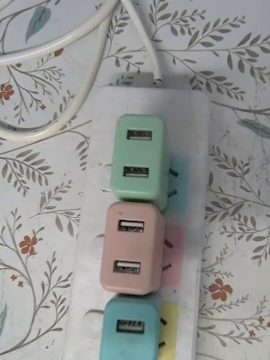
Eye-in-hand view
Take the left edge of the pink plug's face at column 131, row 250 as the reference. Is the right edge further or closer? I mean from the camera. closer
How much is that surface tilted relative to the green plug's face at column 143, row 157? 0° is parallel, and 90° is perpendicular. 1°
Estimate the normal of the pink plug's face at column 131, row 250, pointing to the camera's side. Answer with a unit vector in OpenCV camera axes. [-0.14, -0.24, -0.96]
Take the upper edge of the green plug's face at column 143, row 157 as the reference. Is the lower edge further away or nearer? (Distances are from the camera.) nearer
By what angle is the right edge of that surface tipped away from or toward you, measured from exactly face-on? 7° toward
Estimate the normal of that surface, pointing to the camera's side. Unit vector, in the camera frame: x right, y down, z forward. [-0.15, -0.25, -0.96]
